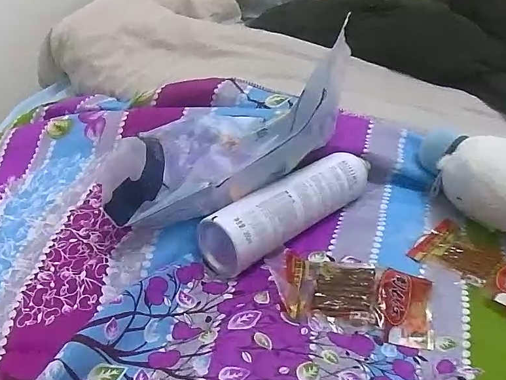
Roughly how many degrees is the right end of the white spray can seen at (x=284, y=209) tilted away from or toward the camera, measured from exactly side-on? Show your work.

Ends: right (x=369, y=165); left (x=202, y=258)
Axis, left to right (right, down, forward): x=0.72, y=-0.35, z=0.60
Result: Away by 41°.

